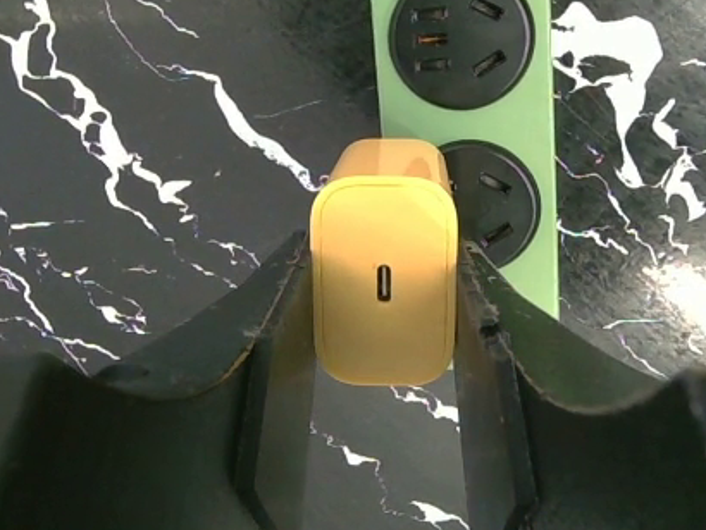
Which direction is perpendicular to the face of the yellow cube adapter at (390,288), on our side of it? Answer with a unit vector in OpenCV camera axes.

(-0.11, 0.42, -0.90)

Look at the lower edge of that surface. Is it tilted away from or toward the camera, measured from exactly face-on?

Away from the camera

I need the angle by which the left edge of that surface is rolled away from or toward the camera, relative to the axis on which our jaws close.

Away from the camera by 3°

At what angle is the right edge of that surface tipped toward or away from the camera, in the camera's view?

Toward the camera by 4°

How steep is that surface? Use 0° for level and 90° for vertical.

10°

